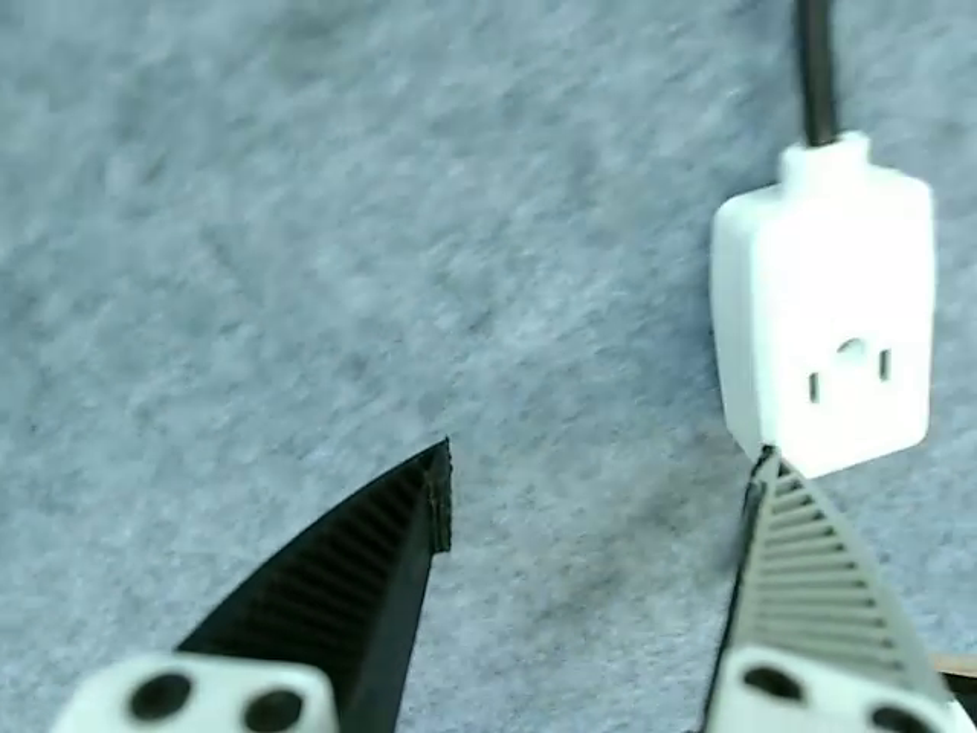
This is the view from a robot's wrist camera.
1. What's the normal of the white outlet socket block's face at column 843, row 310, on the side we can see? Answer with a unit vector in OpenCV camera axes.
[0.13, 0.49, -0.86]
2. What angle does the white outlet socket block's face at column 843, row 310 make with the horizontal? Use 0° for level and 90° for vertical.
5°
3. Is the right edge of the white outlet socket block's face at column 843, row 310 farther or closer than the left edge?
farther
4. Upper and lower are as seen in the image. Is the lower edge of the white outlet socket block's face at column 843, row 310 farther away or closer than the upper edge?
farther away
